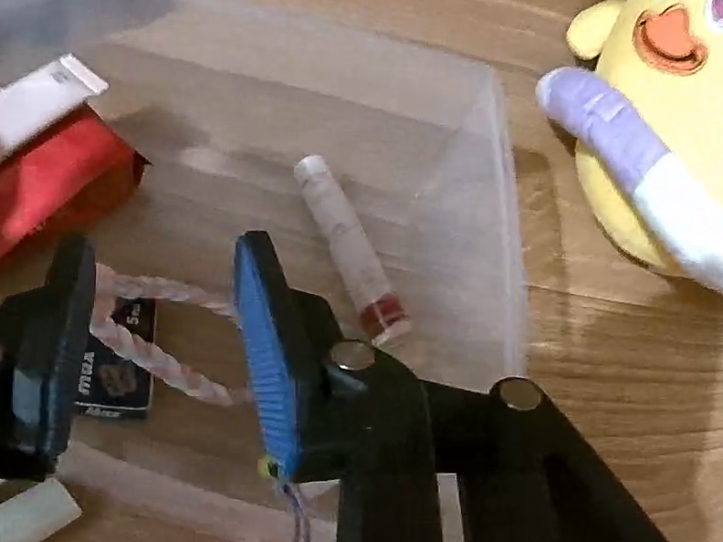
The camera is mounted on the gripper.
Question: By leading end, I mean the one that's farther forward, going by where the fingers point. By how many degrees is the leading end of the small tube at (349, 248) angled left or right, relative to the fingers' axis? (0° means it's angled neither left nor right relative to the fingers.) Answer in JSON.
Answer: {"direction": "left", "degrees": 14}

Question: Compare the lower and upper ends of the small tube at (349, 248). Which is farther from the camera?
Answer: upper

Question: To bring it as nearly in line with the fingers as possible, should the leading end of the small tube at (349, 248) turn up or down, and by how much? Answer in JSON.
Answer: {"turn": "down", "degrees": 28}

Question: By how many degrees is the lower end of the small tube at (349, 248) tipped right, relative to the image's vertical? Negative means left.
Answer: 26

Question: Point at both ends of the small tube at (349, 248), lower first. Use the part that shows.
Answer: (392, 339) and (304, 158)

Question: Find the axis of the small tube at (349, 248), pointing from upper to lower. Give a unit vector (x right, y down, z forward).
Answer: [0.41, 0.82, -0.39]

